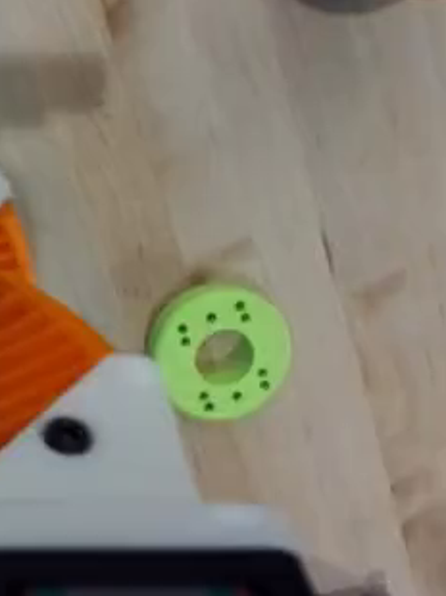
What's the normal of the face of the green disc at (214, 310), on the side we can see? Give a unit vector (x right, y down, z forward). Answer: [0.41, 0.29, -0.87]
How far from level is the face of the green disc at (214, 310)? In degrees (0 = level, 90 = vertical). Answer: 1°
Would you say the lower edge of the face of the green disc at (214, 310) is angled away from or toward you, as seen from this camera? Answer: Away
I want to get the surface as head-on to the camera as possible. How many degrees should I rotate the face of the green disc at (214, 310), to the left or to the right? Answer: Turn it left by 25°
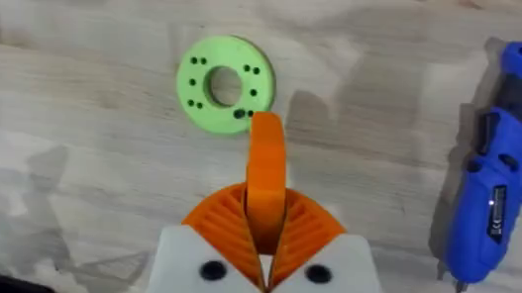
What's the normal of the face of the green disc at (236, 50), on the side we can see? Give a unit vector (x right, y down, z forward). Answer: [-0.17, 0.22, -0.96]
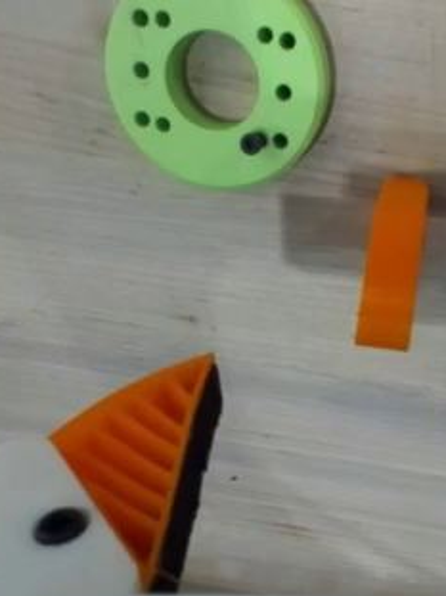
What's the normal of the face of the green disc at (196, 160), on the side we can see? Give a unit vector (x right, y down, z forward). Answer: [-0.29, 0.38, -0.88]
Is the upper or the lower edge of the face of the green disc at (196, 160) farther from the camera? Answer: Lower
